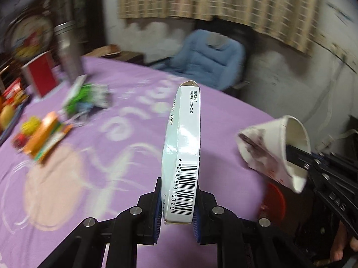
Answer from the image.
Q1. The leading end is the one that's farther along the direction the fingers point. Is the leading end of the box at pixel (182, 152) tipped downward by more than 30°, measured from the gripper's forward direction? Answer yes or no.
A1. No.

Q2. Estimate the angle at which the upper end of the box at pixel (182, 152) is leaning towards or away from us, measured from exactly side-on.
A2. Away from us by 23°.

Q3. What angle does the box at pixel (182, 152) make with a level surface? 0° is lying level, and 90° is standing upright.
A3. 17°.

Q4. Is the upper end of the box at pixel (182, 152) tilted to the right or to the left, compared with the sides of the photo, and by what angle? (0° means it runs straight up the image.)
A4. To the right by 4°.

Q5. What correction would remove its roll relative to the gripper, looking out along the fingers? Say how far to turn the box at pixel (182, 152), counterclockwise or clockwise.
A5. Turn it counterclockwise by 6°.

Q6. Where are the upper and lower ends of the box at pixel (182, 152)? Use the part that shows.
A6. (187, 80) and (176, 223)

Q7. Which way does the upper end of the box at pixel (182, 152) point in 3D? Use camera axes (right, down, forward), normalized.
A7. x=0.08, y=-0.90, z=0.42

